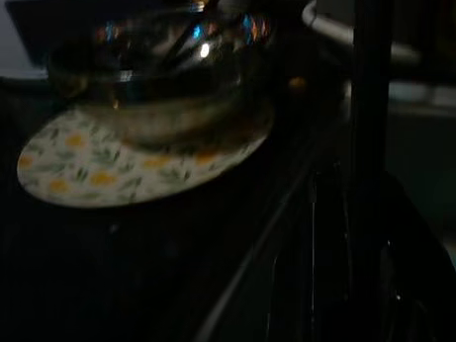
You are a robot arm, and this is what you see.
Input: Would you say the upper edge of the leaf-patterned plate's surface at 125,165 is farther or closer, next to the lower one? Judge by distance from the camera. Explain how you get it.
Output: Normal (right, down, forward): (-0.20, -0.78, -0.59)
Result: farther
